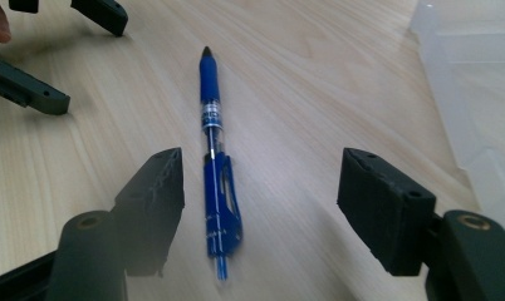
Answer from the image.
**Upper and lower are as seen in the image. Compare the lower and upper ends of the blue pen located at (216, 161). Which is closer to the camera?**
lower

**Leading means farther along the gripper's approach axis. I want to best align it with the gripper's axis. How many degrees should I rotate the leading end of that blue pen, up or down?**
turn it 39 degrees down

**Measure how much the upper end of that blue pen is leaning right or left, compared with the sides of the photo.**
6 degrees left

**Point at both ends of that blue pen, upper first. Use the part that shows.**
(205, 47) and (228, 279)

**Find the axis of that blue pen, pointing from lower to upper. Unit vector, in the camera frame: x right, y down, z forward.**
[-0.16, -0.83, 0.53]

